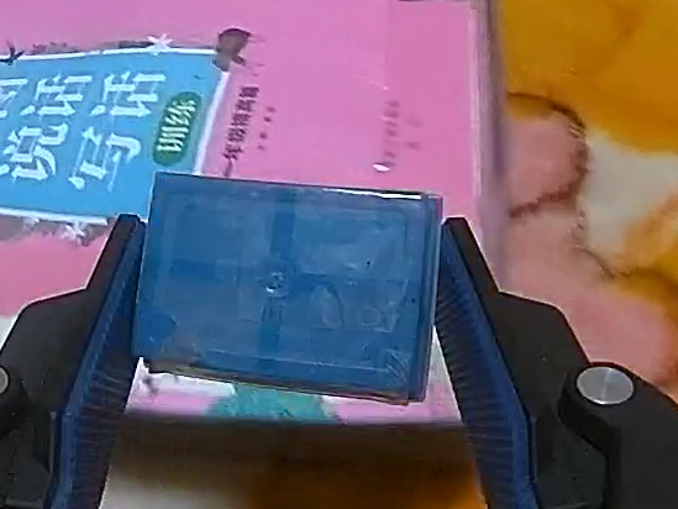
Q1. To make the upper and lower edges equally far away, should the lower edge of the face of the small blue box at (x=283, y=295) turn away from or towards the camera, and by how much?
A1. turn it 7° away from the camera

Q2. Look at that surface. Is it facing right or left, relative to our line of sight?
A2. left

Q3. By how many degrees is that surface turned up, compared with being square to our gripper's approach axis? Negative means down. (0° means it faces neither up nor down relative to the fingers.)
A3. 40

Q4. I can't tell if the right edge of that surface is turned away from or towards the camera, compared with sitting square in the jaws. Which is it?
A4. towards the camera

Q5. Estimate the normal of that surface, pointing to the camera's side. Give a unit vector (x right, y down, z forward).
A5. (-0.10, -0.17, -0.98)

